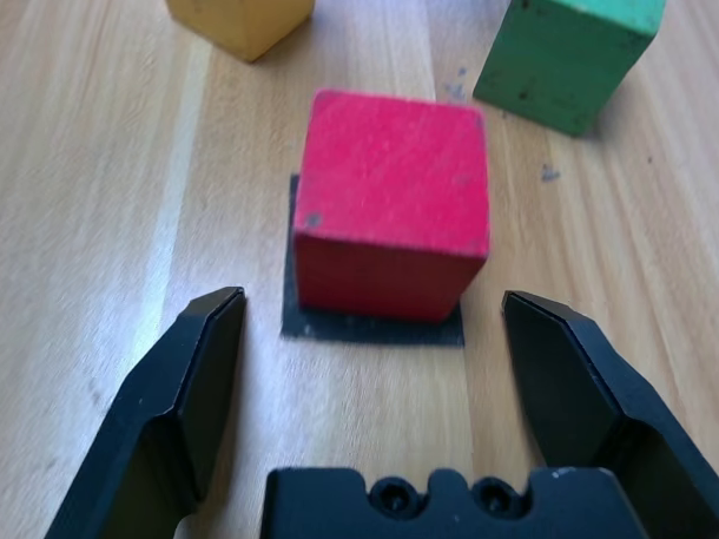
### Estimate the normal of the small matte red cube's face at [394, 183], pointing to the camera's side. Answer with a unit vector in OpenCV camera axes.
[0.09, -0.43, -0.90]

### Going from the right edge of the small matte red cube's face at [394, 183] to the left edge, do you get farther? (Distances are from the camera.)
No.

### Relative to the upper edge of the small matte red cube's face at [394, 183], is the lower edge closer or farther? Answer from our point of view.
Closer.

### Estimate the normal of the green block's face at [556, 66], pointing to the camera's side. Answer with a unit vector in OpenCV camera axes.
[-0.40, 0.79, -0.47]

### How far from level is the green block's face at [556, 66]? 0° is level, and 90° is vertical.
88 degrees.

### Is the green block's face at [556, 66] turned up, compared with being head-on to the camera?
No.

